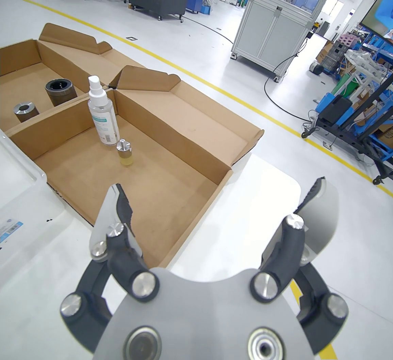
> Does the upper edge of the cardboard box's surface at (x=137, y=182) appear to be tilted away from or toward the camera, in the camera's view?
away
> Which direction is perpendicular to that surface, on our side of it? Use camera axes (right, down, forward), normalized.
x=0.19, y=-0.51, z=-0.84
